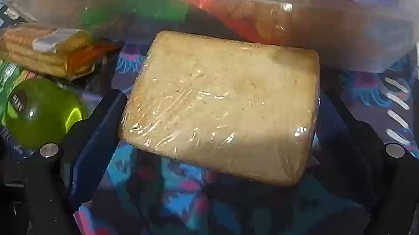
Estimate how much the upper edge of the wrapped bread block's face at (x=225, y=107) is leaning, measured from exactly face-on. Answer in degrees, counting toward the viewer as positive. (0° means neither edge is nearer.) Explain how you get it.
Normal (right, down, forward): (-0.19, -0.30, -0.94)
Result: -19
